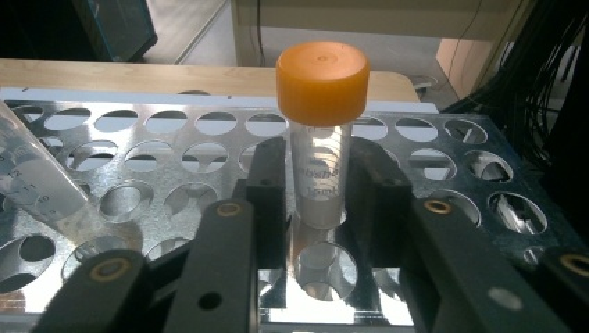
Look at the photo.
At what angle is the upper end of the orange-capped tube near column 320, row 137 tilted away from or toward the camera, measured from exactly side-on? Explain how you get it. Ends: upper column 321, row 42; lower column 319, row 227
Axis, lower to upper (right, down, forward): [-0.06, -0.66, -0.75]
Result: Toward by 48°
